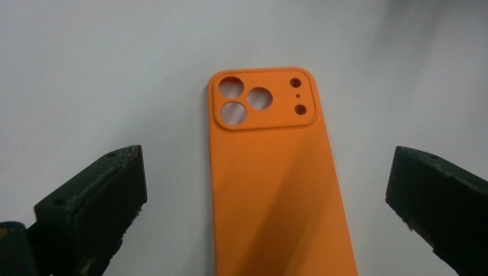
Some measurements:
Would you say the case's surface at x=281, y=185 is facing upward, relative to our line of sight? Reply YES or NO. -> YES
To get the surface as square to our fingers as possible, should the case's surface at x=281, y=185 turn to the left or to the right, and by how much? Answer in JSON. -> {"turn": "left", "degrees": 3}
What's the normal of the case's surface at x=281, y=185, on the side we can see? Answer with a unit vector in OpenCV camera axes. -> x=0.04, y=-0.33, z=-0.94
